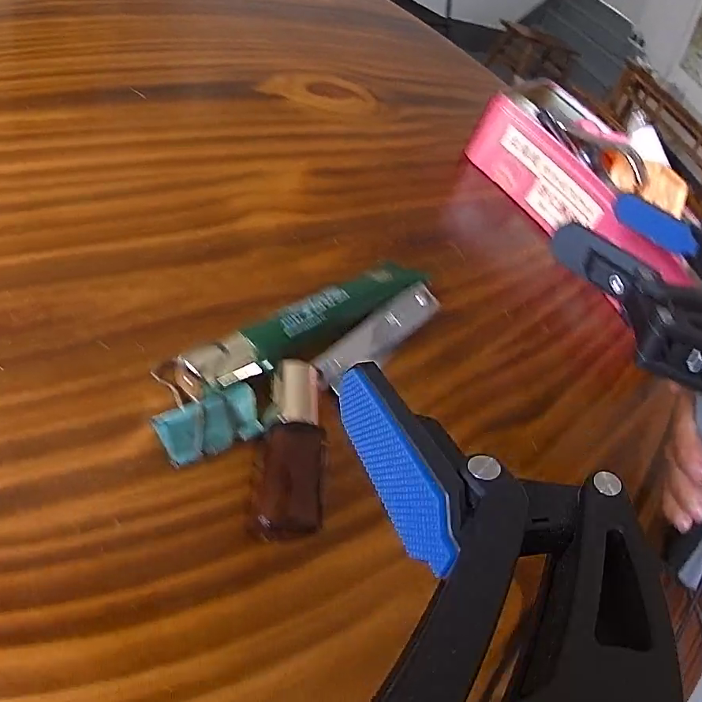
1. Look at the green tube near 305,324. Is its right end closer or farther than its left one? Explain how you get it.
Ends: right 420,261; left 186,381
Axis, left to right (right, down, forward): [0.67, -0.40, 0.63]
Result: Farther
